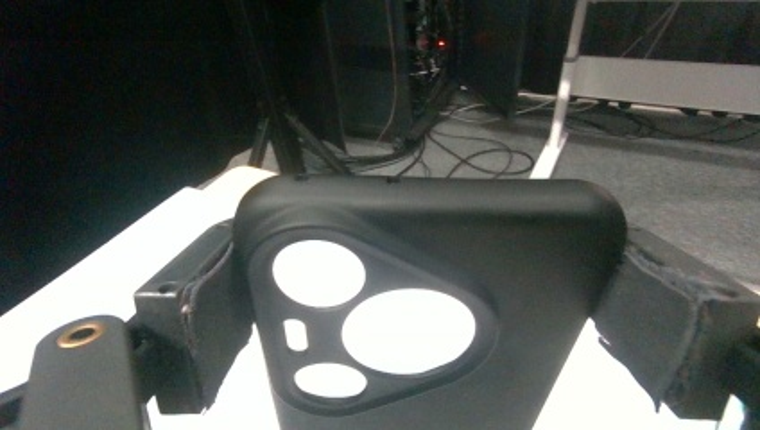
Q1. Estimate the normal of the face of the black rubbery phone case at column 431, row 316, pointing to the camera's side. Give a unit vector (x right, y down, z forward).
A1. [0.02, 0.44, -0.90]

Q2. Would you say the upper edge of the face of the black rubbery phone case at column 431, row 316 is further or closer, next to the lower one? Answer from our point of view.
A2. closer

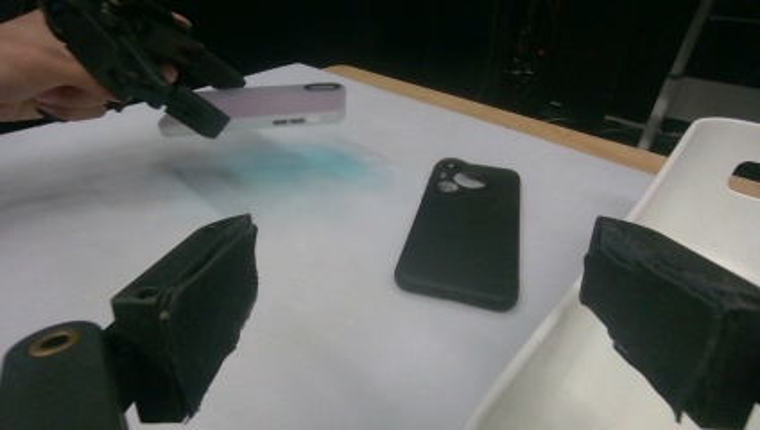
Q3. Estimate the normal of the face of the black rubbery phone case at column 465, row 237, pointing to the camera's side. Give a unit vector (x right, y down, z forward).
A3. [-0.01, -0.80, -0.60]

